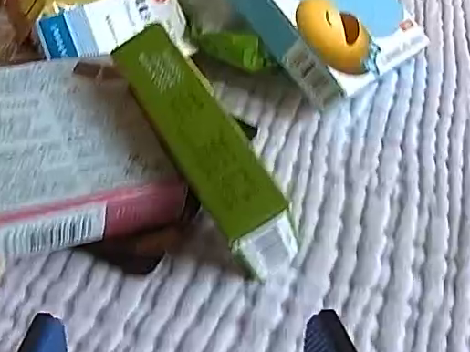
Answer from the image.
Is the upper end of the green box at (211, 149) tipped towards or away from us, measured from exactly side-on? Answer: away
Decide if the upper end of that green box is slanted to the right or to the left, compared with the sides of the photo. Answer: left
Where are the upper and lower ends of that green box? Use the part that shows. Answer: (133, 36) and (286, 264)
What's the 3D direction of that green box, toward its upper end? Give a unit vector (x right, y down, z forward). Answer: (-0.50, -0.75, 0.43)
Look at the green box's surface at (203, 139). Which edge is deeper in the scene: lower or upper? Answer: upper
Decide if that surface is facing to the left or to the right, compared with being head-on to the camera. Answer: left
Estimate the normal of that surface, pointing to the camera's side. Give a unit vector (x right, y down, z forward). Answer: (-0.24, -0.37, -0.90)
